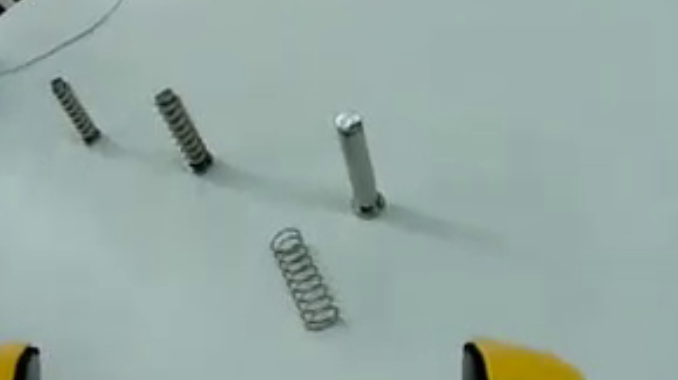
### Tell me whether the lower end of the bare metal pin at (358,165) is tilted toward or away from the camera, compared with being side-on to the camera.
Away

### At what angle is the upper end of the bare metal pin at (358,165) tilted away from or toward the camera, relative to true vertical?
0°

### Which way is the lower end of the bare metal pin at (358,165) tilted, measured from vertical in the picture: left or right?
Right

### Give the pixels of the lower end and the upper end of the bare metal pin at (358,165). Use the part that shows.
(371,217) and (345,113)

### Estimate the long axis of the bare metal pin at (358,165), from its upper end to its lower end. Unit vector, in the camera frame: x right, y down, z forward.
(0.20, 0.65, 0.73)

